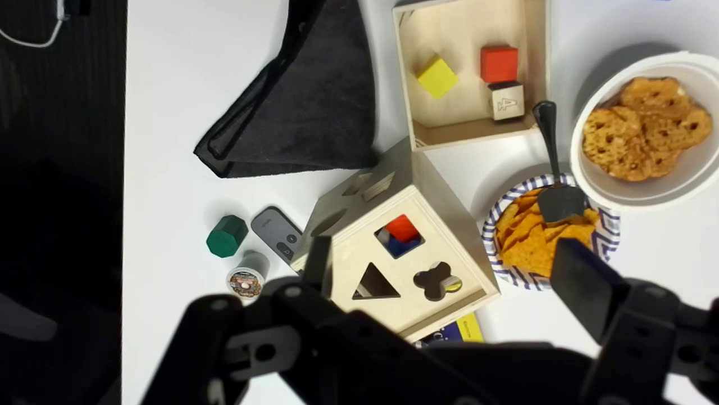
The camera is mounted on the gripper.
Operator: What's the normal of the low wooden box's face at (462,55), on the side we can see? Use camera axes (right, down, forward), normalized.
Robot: x=-0.09, y=0.43, z=-0.90
